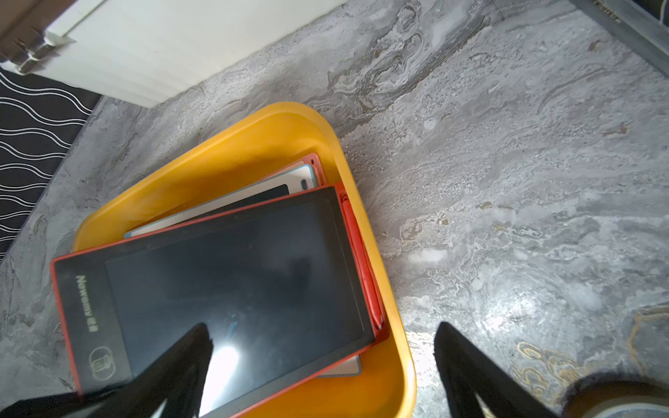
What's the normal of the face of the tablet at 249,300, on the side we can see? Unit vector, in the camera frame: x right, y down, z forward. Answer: [0.05, -0.08, -1.00]
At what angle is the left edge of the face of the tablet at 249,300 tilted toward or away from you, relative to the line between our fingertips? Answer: 1 degree toward
